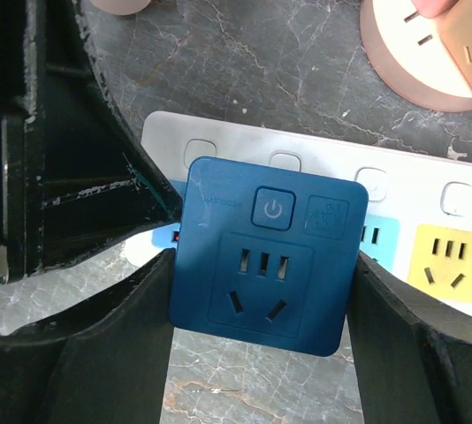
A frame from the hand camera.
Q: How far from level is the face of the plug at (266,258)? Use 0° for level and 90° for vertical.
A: 1°
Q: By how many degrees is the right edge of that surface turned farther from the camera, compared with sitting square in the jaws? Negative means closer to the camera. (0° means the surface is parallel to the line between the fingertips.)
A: -3
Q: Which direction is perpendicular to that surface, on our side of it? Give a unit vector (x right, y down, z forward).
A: [-0.12, 0.06, -0.99]
